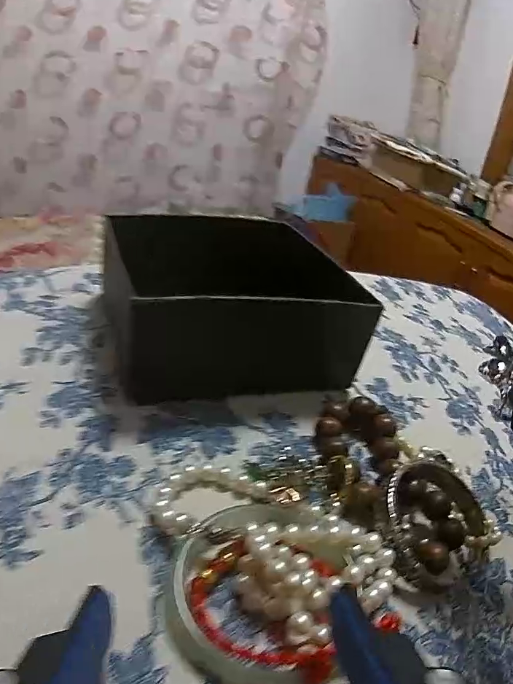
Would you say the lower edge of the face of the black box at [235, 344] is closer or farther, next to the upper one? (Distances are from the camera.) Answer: farther
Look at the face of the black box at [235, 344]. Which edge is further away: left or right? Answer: the right edge
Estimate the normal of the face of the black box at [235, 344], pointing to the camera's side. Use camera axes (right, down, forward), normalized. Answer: (0.34, 0.56, -0.75)
